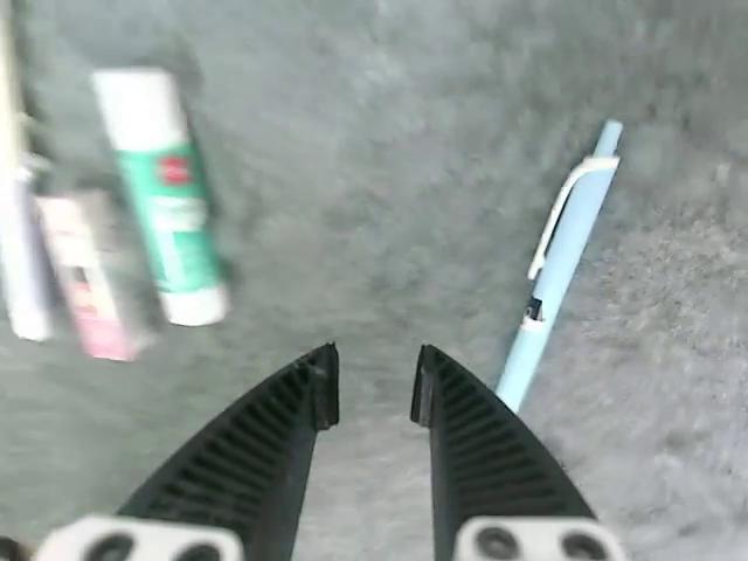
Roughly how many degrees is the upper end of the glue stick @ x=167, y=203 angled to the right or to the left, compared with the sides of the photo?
Left by 16 degrees
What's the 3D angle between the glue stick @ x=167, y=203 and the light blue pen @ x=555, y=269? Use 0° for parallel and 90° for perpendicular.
18 degrees
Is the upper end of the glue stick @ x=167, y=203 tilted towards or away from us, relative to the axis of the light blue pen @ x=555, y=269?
Away
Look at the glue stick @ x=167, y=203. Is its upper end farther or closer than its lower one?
Closer
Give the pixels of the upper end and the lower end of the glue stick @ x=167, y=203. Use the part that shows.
x=127, y=65 and x=202, y=326
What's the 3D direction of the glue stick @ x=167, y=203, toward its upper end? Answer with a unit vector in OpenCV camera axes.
x=-0.13, y=-0.92, z=-0.37
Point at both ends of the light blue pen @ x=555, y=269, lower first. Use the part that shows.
x=505, y=408 and x=609, y=119
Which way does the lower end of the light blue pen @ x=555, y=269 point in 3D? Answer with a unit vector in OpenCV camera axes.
x=-0.18, y=0.89, z=0.41
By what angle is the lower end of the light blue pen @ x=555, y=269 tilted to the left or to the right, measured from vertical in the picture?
Left by 20 degrees
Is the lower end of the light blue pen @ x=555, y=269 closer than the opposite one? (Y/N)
N
